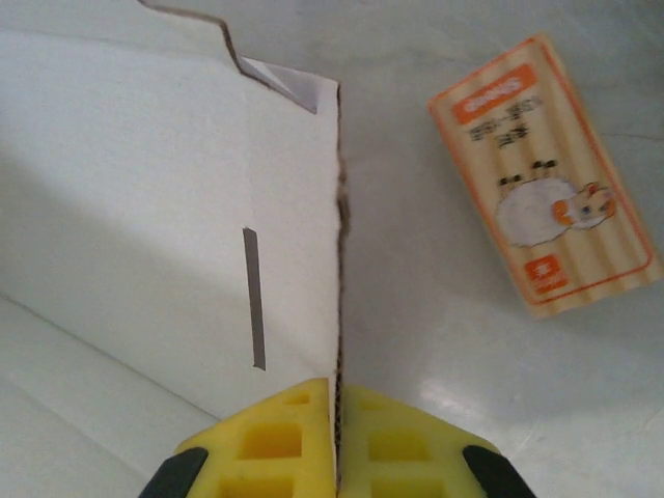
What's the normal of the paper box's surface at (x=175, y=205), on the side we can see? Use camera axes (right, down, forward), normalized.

[-0.40, 0.24, -0.88]

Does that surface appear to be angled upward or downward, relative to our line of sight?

down

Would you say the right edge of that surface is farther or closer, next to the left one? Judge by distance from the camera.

closer

